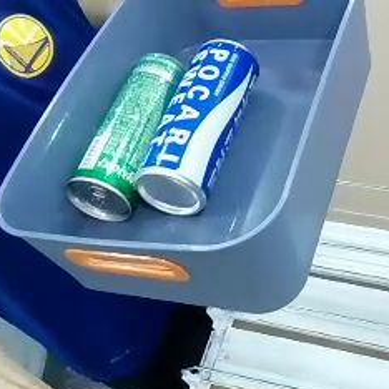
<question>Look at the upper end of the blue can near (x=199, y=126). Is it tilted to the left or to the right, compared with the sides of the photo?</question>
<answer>Right.</answer>
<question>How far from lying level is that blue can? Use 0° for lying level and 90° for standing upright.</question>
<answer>4°.</answer>
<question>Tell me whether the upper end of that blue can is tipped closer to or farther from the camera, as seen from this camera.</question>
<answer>Farther.</answer>
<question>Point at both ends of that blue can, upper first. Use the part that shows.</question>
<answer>(x=234, y=41) and (x=166, y=212)</answer>
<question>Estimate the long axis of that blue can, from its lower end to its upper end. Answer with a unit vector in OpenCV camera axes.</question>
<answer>[0.30, -0.86, 0.42]</answer>
